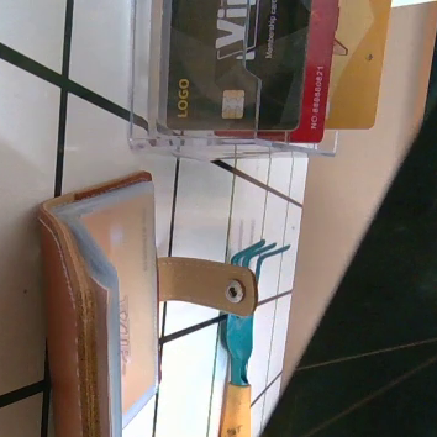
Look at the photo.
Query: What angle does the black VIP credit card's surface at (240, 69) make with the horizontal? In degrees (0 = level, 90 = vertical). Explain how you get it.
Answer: Normal (right, down, forward): [0.09, 0.06, -0.99]
Up: [0.95, 0.06, -0.30]
Result: 67°
